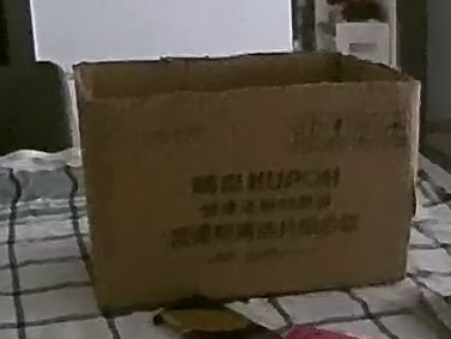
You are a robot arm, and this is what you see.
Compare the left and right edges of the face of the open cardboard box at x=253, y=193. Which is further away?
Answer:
right
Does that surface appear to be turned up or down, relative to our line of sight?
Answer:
down
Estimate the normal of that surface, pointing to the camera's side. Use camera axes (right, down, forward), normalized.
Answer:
[0.20, 0.30, -0.93]
